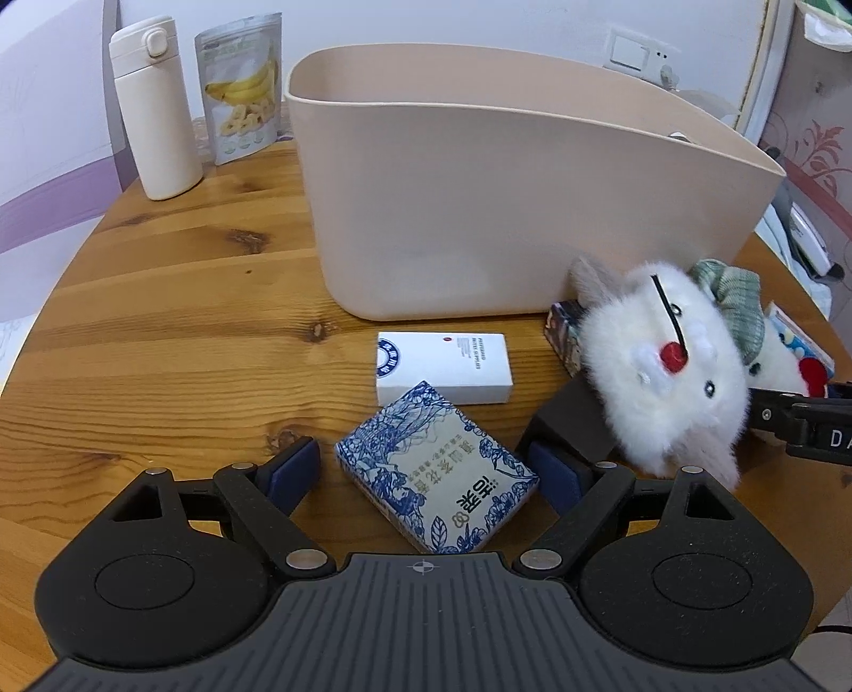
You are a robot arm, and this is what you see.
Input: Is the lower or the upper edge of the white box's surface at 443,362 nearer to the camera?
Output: The lower edge.
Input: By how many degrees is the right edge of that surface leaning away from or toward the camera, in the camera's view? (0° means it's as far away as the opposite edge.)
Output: 7 degrees away from the camera.
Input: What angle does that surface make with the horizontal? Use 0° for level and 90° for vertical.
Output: 3 degrees.
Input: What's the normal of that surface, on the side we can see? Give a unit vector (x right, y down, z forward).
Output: [0.07, -0.60, -0.80]
